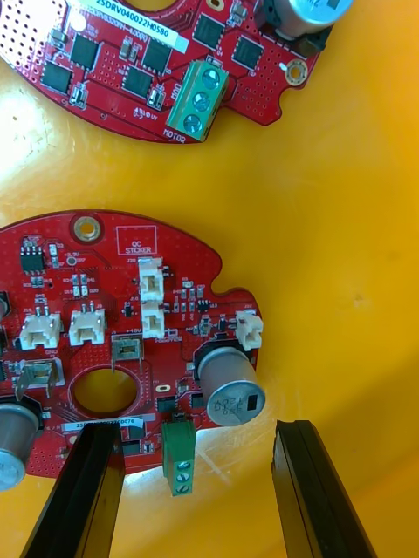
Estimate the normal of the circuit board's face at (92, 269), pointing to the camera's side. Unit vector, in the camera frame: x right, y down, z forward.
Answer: (0.20, 0.41, -0.89)
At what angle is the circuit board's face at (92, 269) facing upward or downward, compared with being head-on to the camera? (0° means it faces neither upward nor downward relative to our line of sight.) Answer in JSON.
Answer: {"direction": "down", "degrees": 23}
